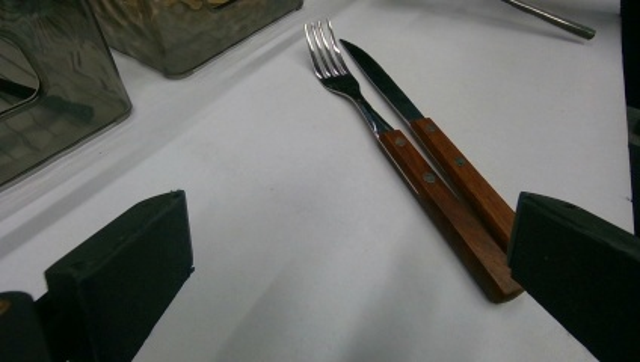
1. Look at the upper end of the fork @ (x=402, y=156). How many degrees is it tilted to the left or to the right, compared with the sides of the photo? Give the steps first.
Ends: upper (x=300, y=30); lower (x=515, y=296)
Result: 39 deg left.
